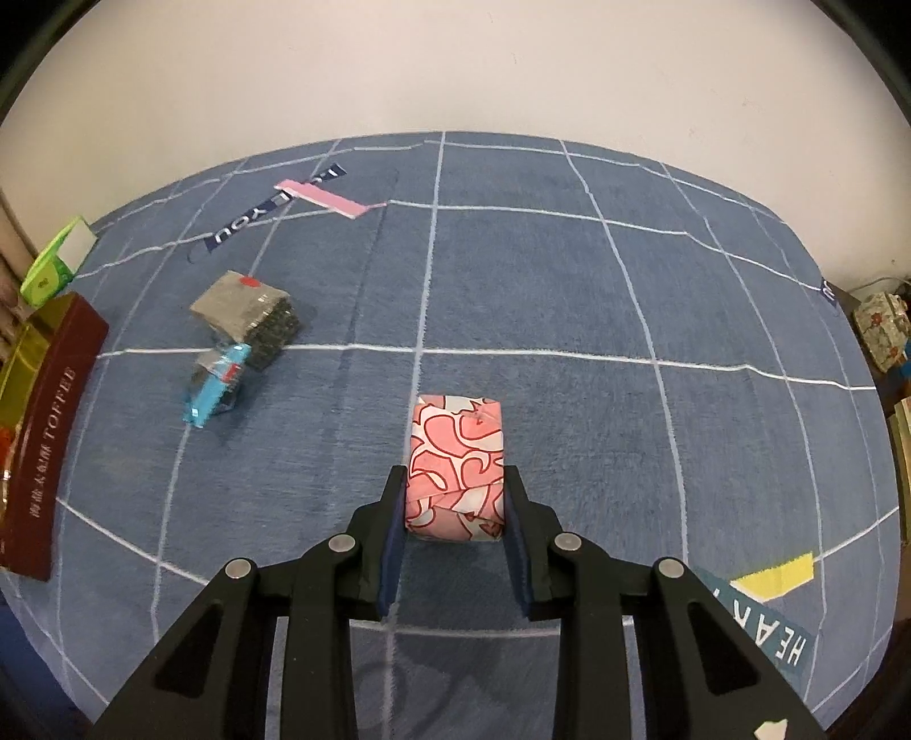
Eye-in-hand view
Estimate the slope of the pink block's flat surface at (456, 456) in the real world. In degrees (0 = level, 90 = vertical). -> 4°
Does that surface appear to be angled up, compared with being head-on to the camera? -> yes
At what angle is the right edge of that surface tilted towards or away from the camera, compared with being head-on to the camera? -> away by 2°
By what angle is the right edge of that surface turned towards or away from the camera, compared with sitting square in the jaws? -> away by 2°
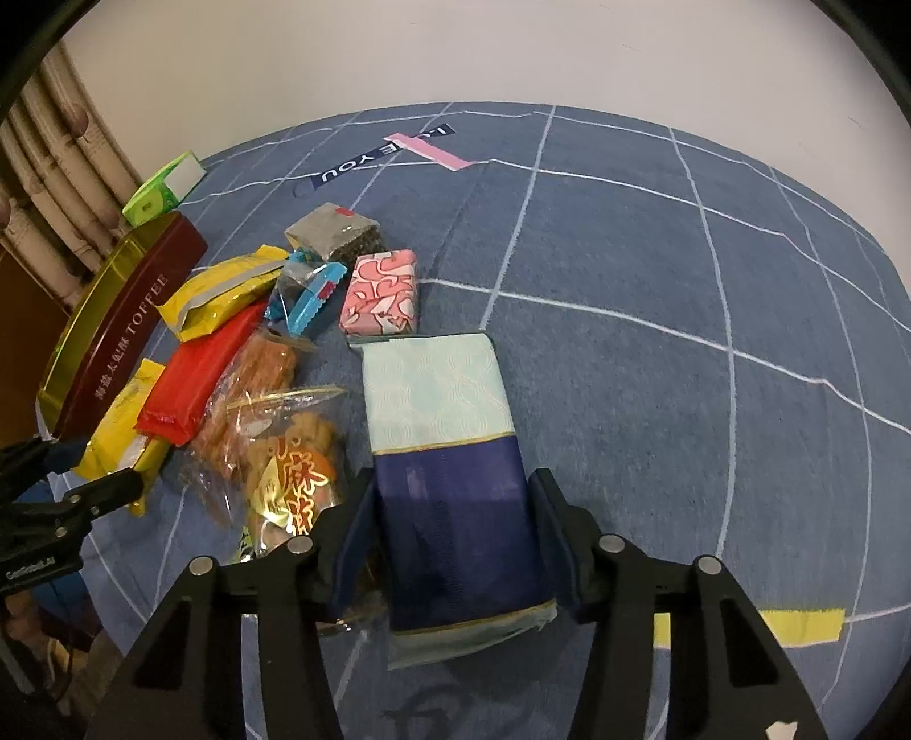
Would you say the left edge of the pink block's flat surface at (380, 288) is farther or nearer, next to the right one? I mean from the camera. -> farther
